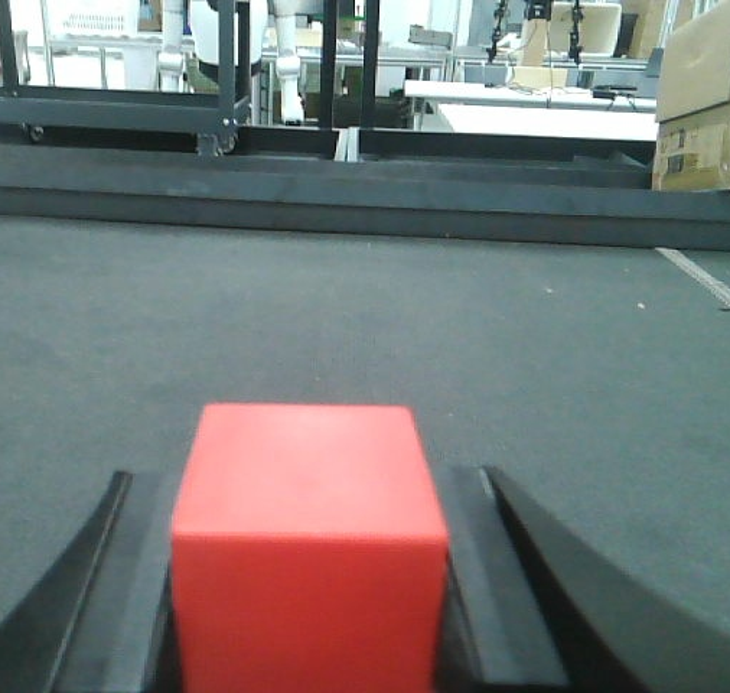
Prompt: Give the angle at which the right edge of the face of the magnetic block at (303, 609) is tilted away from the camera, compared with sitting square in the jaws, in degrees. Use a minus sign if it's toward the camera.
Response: -2

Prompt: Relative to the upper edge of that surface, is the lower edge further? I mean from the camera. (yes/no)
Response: yes

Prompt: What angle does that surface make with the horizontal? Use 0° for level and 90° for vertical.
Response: 84 degrees

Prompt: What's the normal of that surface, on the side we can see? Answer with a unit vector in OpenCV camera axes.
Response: [0.07, 0.36, -0.93]

